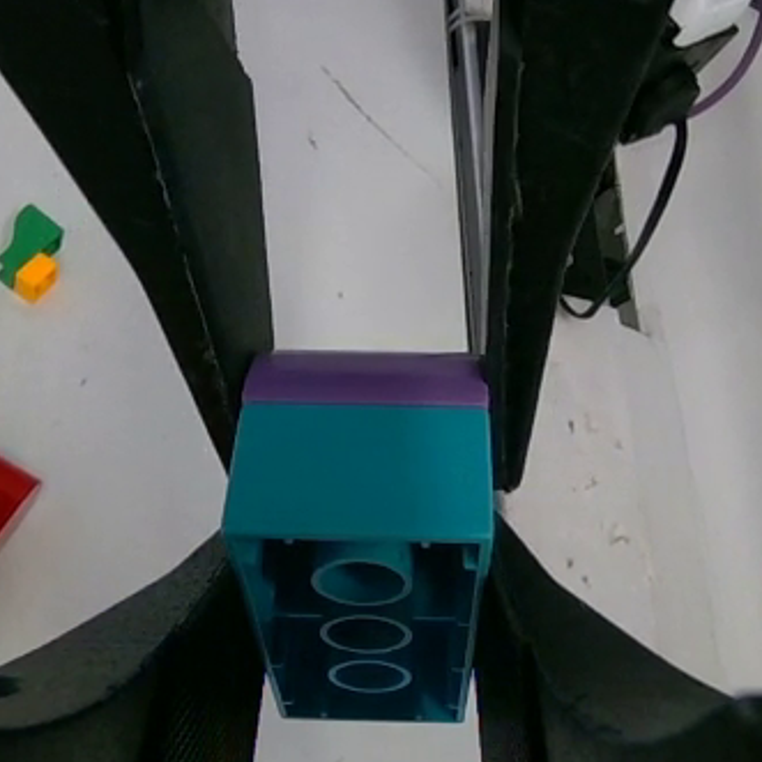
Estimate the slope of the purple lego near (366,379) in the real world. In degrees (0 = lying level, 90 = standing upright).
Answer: 26°
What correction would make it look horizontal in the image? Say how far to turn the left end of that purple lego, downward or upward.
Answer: Turn it down by 1°
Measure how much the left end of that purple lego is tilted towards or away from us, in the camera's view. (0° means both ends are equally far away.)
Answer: Away by 3°
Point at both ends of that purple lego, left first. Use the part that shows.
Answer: (245,376) and (487,382)
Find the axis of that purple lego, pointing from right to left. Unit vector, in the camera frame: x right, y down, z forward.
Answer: (-1.00, -0.02, 0.04)
